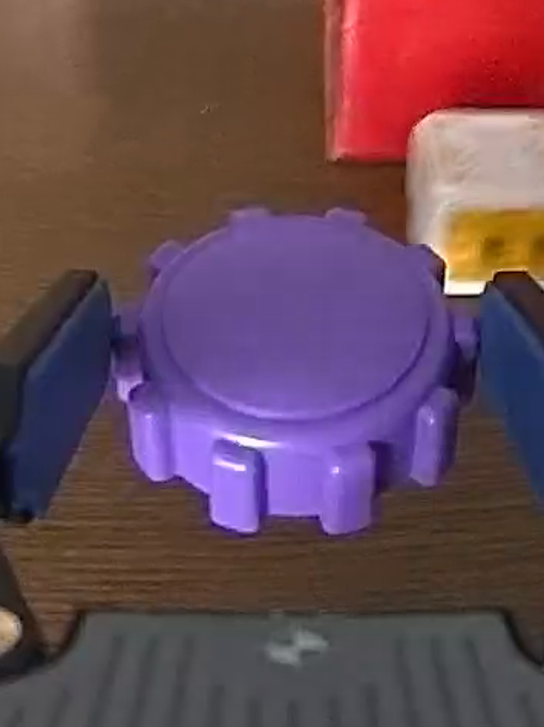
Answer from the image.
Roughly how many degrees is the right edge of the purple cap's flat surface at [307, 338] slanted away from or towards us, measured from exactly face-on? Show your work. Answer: Normal (right, down, forward): [-0.04, -0.56, -0.83]
Result: Towards us by 1°.
